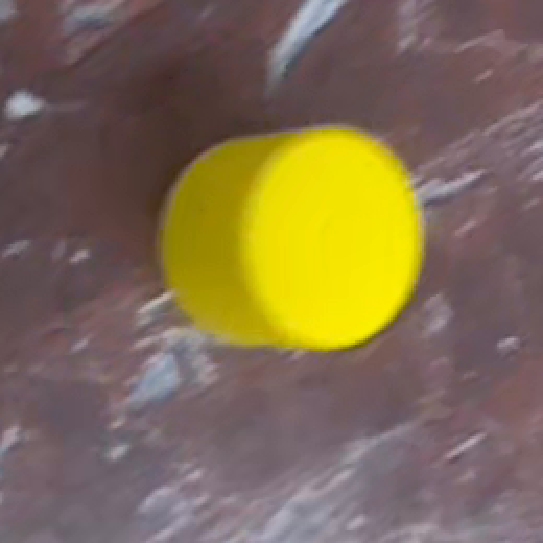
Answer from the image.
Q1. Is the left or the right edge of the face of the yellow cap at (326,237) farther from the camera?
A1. right

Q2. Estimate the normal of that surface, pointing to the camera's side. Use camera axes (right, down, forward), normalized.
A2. [0.43, 0.01, -0.90]

